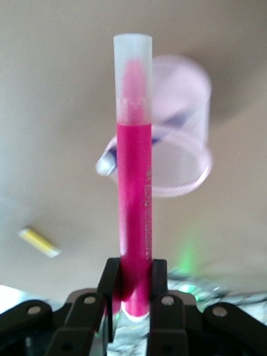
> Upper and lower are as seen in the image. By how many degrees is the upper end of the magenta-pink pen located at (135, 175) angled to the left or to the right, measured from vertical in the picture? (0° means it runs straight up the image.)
0 degrees
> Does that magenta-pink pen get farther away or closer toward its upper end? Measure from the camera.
Closer
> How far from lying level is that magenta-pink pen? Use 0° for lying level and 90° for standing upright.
37 degrees
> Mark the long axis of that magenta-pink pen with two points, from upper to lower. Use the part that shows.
(135, 33) and (135, 320)
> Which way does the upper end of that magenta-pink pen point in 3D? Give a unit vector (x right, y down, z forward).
x=0.00, y=-0.95, z=-0.32
